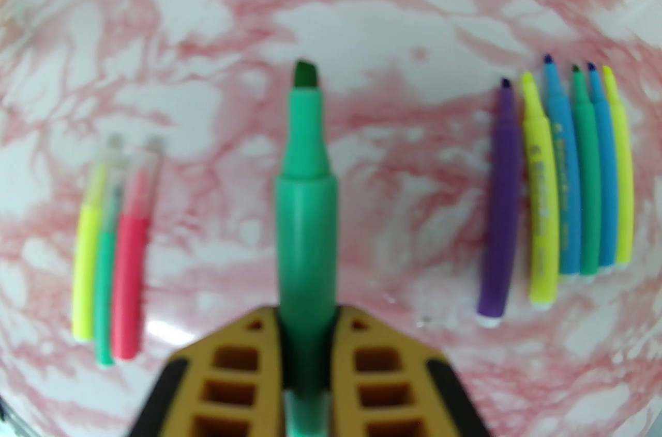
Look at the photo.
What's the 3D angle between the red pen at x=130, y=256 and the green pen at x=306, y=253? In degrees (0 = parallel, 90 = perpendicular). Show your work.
Ends: upper x=149, y=150; lower x=124, y=360
Axis, lower to upper (right, down, forward): x=0.17, y=-0.98, z=-0.01
Other ends: upper x=305, y=61; lower x=308, y=435
Other axis, lower to upper: x=0.01, y=-0.96, z=-0.27
Result: 18°
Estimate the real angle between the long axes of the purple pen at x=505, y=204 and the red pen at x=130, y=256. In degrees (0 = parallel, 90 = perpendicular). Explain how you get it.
Ends: upper x=505, y=78; lower x=486, y=327
Axis, lower to upper (right, down, forward): x=0.10, y=-0.99, z=-0.04
Other ends: upper x=149, y=150; lower x=124, y=360
Other axis, lower to upper: x=0.17, y=-0.98, z=-0.01
Result: 4°
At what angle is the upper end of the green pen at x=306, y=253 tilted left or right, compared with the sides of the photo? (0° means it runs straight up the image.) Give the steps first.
Ends: upper x=305, y=61; lower x=308, y=435
Result: Left by 1°
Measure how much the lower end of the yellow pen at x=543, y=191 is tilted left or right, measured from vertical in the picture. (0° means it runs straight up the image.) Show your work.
Ends: lower x=541, y=310; upper x=526, y=72
Result: Right by 4°
